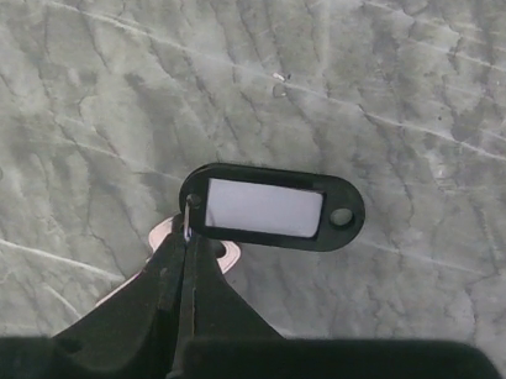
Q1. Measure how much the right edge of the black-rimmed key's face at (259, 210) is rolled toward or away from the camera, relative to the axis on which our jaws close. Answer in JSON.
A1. {"direction": "toward", "degrees": 9}

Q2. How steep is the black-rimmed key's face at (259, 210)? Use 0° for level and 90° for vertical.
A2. 7°

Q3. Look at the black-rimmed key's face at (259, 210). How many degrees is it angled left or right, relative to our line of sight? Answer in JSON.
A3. {"direction": "left", "degrees": 4}

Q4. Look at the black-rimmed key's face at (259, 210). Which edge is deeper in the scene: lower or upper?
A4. Lower

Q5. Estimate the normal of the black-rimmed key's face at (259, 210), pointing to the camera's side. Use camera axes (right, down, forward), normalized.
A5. (-0.08, 0.36, -0.93)

